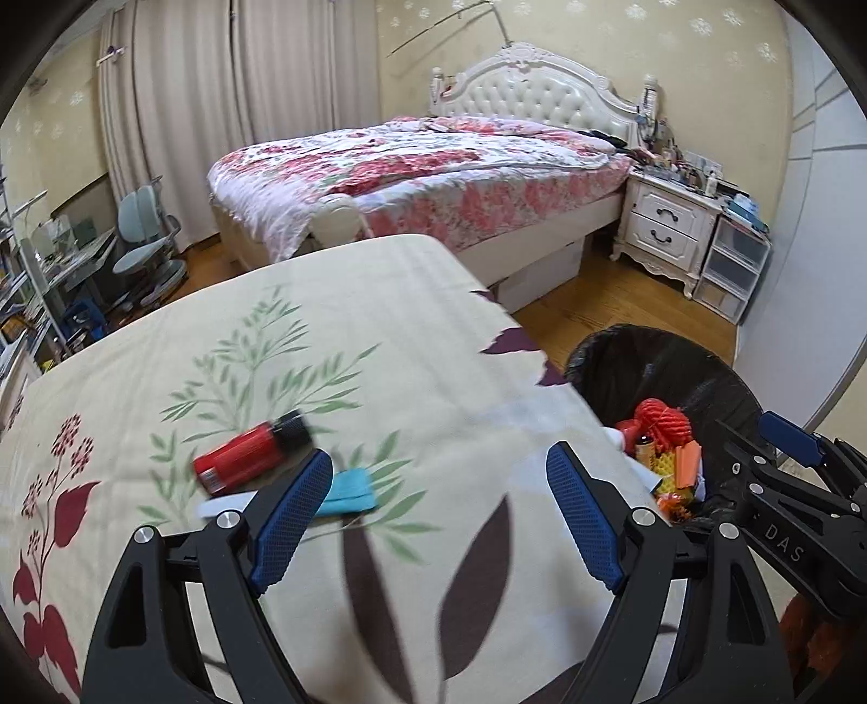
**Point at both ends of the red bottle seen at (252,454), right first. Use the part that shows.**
(306,424) and (200,483)

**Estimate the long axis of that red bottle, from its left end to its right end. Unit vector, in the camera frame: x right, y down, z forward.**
(0.78, -0.42, 0.47)

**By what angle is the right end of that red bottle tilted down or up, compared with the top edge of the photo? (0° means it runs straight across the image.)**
29° up

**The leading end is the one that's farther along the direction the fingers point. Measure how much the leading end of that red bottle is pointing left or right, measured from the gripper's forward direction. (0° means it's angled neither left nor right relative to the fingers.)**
55° right

